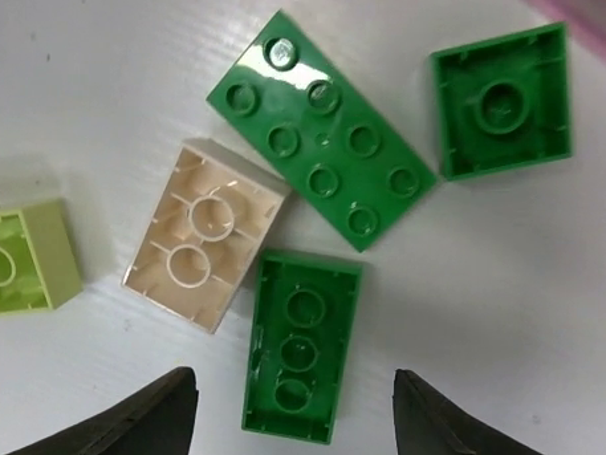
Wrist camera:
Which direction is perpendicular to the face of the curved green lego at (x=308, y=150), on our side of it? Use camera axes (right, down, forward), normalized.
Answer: [-0.08, 0.17, -0.98]
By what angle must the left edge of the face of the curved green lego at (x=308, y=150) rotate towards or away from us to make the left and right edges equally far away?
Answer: turn it 4 degrees towards us
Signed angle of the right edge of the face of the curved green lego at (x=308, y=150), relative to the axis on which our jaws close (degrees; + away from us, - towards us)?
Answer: -3
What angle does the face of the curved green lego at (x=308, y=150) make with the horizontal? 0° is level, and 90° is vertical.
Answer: 2 degrees
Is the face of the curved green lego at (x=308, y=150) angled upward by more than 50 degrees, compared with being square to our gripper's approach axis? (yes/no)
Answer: no
